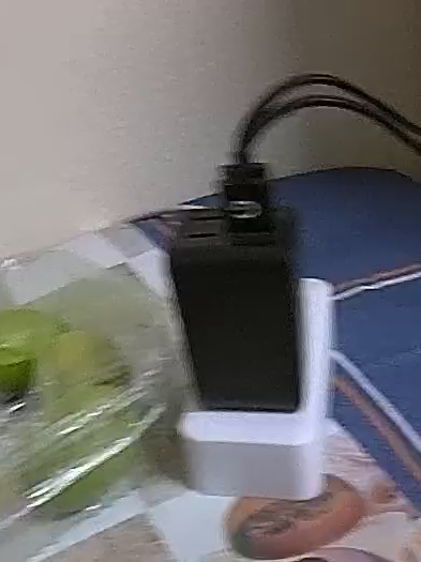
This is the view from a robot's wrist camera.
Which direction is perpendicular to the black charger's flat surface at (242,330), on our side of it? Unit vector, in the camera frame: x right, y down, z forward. [-0.11, 0.51, -0.85]
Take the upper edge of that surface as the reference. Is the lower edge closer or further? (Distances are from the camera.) Further.
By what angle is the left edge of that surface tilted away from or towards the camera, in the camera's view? Away by 6 degrees.
